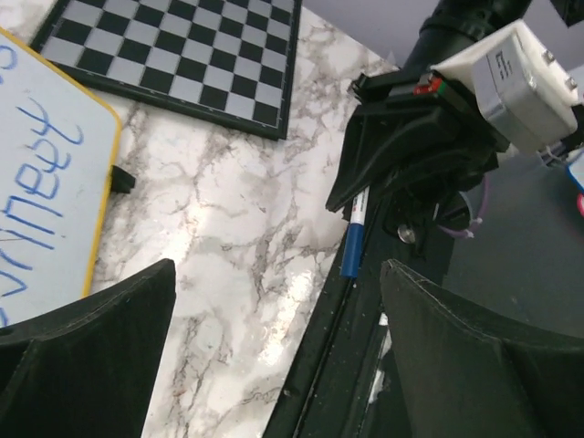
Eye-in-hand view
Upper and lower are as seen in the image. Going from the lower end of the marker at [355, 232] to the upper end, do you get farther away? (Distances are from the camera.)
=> yes
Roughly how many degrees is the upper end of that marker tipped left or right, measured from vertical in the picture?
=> right by 9 deg
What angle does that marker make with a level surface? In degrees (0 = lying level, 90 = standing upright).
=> 3 deg
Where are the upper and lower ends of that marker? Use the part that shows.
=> [362, 186] and [348, 277]
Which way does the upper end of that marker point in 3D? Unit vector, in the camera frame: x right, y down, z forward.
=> [0.21, -0.87, 0.44]
